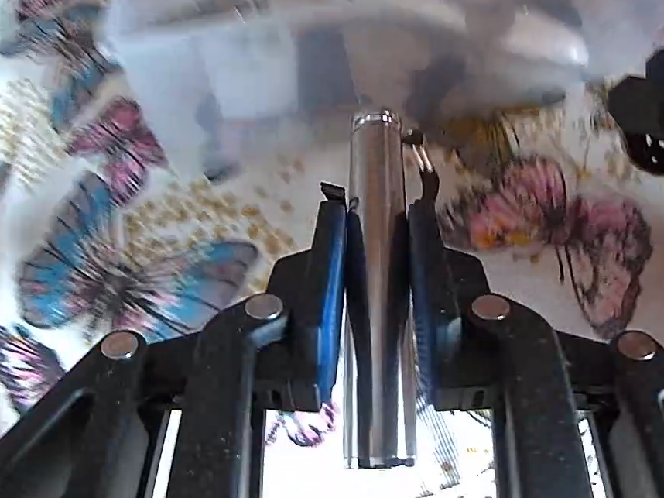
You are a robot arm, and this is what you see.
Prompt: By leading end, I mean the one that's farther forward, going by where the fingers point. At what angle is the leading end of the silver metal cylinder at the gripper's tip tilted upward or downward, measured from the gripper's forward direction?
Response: 22° up

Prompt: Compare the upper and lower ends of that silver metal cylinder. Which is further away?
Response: upper

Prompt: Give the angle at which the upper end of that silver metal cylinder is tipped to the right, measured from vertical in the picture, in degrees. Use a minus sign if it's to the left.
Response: 0

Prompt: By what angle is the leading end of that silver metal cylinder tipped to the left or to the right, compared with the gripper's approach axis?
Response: 0°

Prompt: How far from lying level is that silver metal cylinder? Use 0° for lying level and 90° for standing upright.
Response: 9°

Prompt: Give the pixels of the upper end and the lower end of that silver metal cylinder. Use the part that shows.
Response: 377,110 and 380,468

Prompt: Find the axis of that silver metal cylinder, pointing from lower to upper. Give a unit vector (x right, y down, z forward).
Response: x=0.06, y=-0.83, z=0.56

